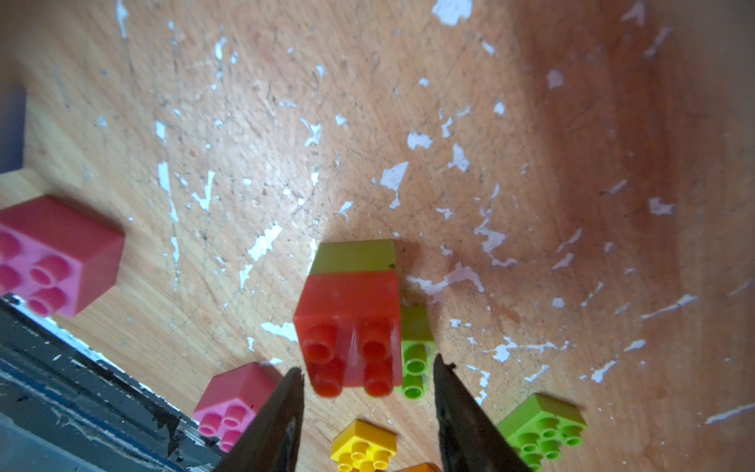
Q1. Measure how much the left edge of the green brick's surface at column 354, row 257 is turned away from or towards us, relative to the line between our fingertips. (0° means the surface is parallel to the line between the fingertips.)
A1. Away by 4°

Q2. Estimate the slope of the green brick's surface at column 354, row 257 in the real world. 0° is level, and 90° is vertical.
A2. 89°

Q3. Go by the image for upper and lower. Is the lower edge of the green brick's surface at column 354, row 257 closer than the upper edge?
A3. Yes

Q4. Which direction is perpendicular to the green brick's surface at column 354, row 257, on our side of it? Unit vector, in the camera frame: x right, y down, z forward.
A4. (-0.06, -0.86, -0.51)

